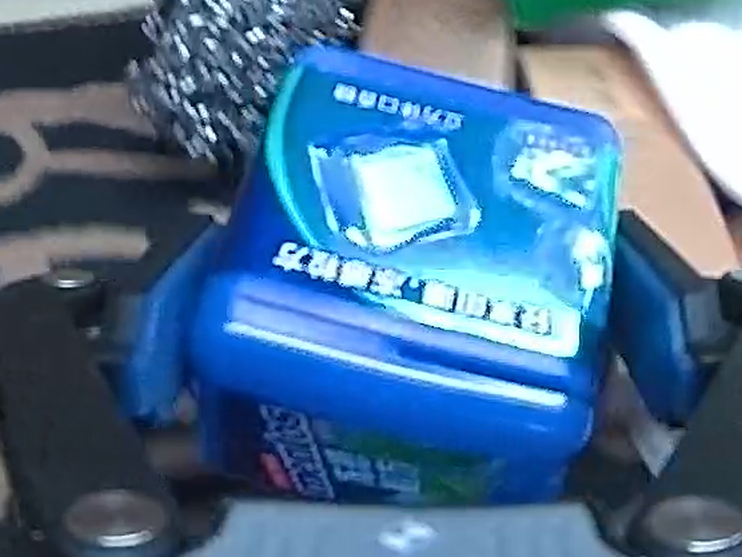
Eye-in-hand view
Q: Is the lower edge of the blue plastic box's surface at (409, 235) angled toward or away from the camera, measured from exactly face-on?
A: Toward
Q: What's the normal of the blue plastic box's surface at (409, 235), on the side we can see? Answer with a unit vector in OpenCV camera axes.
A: [0.05, -0.40, -0.92]
